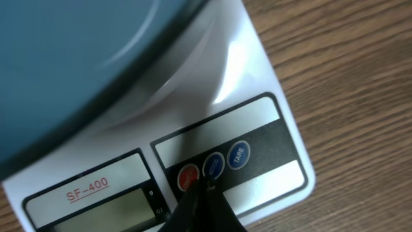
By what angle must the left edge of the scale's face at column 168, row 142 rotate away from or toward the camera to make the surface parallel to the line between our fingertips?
Turn it away from the camera by 1°

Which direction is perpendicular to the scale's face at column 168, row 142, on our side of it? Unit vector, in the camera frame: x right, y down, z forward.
x=0.02, y=0.04, z=-1.00

